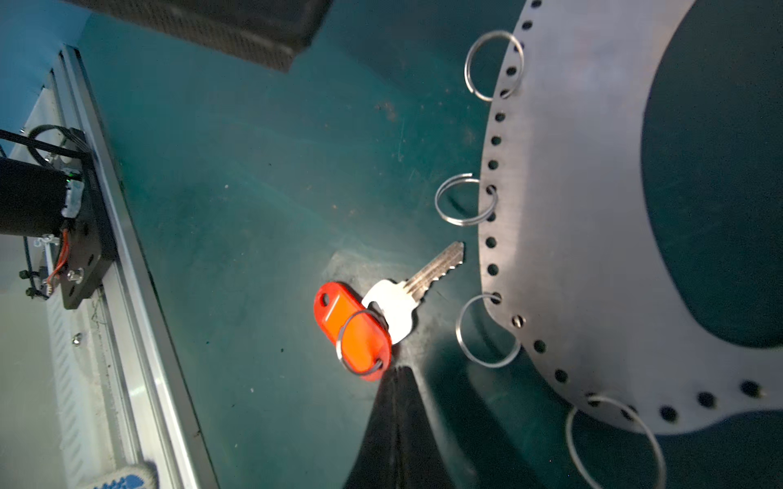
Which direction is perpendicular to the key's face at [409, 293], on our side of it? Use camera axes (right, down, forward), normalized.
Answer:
x=-0.41, y=-0.12, z=-0.90
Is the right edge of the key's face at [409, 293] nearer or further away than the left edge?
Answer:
nearer
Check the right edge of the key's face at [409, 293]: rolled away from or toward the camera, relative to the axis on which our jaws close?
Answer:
toward
